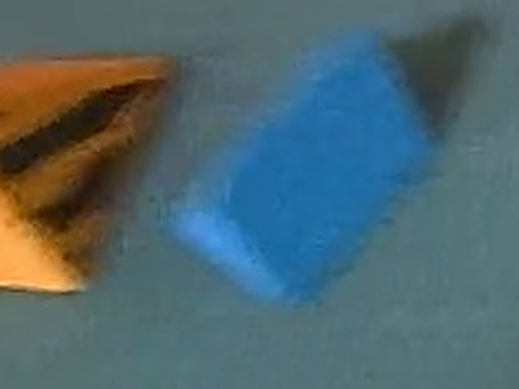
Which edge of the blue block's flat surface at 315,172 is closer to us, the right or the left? Left.
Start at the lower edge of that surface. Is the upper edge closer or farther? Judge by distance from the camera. Closer.
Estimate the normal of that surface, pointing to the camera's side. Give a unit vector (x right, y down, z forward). (0.57, 0.40, -0.72)
